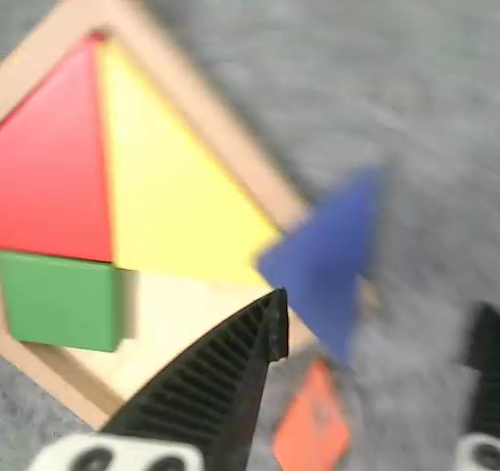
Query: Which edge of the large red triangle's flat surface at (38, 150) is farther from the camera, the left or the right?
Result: Left
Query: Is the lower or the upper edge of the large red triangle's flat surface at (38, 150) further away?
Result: Lower
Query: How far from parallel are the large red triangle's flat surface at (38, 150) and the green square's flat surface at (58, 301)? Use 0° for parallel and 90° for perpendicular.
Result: 1°
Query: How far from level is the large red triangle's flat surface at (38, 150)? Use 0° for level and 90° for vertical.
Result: 1°
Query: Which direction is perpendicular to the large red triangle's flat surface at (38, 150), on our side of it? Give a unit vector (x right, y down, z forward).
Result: [-0.13, 0.39, -0.91]
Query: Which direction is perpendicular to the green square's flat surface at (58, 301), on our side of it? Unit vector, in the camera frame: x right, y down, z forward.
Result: [-0.14, 0.40, -0.91]
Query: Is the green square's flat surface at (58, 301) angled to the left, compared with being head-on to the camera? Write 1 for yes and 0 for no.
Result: 1
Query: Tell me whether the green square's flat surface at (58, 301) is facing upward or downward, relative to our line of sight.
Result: Down
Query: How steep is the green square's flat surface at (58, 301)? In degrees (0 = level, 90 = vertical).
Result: 1°
